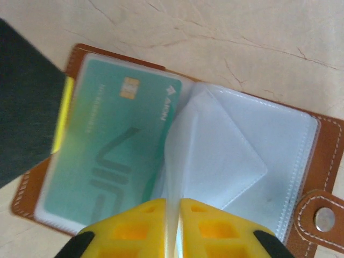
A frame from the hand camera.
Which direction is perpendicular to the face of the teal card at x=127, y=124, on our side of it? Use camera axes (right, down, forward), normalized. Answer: [-0.05, -0.05, -1.00]
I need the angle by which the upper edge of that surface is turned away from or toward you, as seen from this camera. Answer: Away by 4°.
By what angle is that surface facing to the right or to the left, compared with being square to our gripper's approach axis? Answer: Left by 3°.
